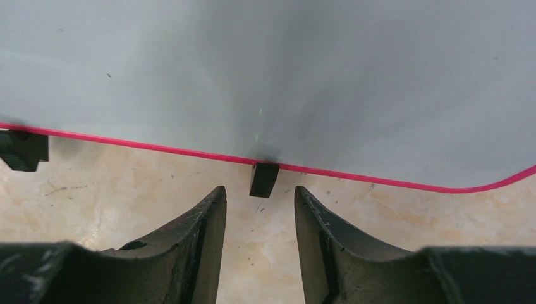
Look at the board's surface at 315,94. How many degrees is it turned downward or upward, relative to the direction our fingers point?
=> 32 deg up.
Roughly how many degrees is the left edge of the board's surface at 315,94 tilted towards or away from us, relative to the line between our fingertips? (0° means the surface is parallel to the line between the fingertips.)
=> 0 deg.
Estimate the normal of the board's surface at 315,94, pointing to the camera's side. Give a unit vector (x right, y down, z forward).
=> x=0.01, y=0.30, z=-0.95
